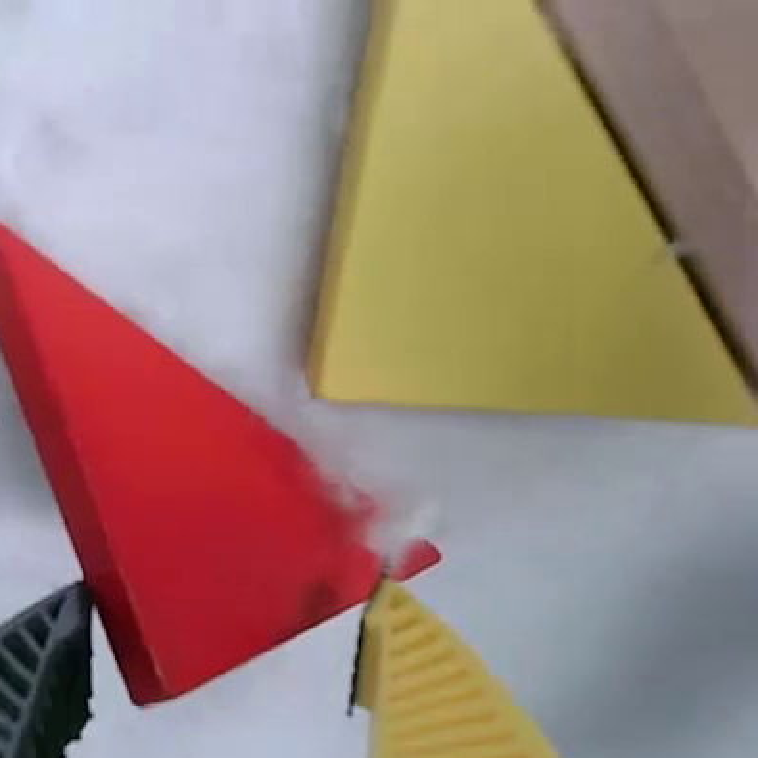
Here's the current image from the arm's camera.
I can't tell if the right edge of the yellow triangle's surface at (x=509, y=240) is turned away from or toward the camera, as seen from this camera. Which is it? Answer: away
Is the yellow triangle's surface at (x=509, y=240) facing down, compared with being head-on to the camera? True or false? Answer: true
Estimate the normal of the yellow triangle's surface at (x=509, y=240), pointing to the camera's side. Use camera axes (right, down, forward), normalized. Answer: (0.26, 0.41, -0.87)
